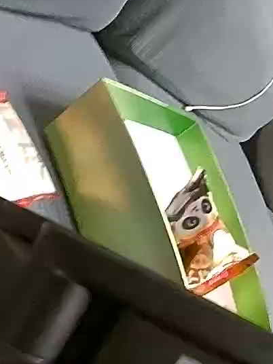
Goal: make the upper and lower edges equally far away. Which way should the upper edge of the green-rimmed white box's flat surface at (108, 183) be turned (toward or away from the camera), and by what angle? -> Turn it toward the camera by 4°.
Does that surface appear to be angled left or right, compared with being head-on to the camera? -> Left.
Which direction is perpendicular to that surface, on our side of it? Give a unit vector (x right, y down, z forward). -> x=-0.51, y=-0.06, z=-0.86
